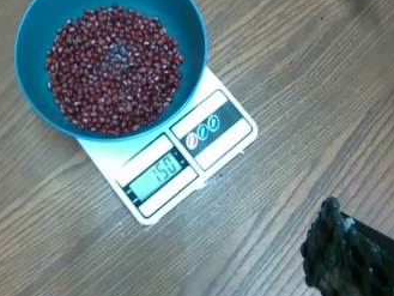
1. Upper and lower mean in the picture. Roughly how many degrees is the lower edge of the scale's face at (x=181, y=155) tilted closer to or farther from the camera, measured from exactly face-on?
Closer by 3°.
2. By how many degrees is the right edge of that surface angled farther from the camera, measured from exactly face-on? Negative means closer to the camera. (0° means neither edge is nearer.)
7
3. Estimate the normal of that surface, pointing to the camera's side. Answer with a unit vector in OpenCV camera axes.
x=0.16, y=-0.07, z=-0.99
